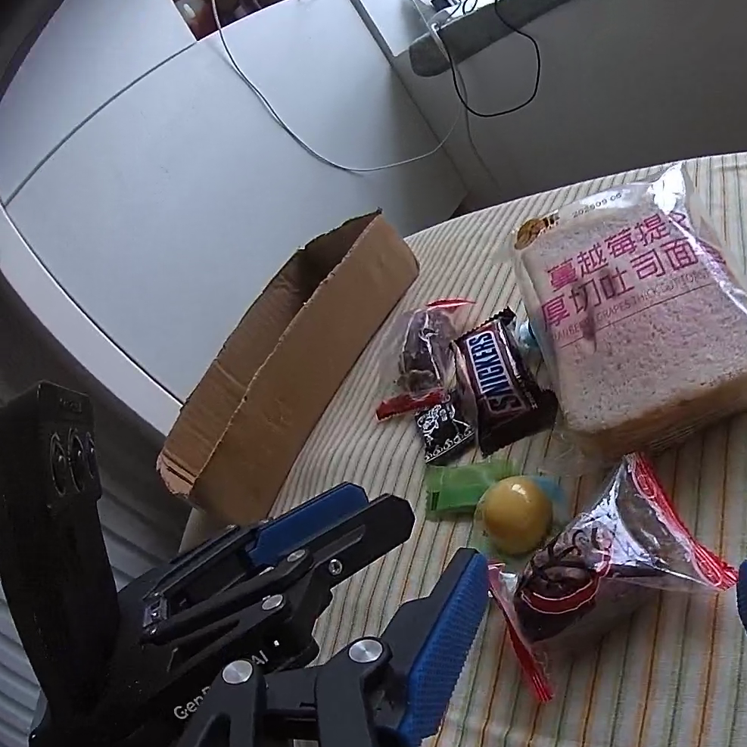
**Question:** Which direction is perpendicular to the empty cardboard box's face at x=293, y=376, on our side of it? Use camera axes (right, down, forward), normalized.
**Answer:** x=0.65, y=0.12, z=-0.75

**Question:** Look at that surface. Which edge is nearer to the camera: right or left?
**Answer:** the left edge

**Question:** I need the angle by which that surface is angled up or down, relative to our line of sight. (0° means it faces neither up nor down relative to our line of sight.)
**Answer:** down by 8 degrees

